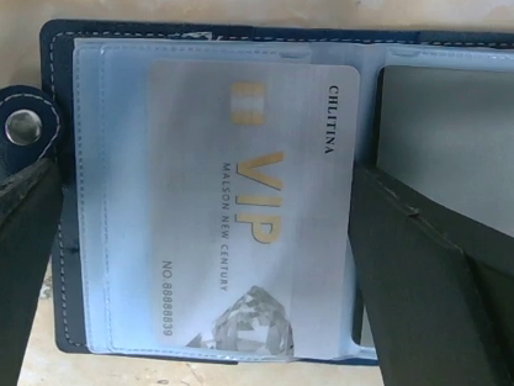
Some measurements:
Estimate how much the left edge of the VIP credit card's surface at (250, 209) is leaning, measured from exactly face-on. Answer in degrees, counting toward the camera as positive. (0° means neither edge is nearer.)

-2

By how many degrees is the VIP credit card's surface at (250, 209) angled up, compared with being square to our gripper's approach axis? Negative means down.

39

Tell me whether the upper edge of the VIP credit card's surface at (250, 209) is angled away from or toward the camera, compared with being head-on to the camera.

toward the camera

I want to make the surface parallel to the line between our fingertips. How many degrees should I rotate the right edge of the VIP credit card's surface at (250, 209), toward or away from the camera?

turn it 6 degrees away from the camera

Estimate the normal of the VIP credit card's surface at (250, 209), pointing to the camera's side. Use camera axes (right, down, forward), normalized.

[-0.02, 0.36, -0.93]

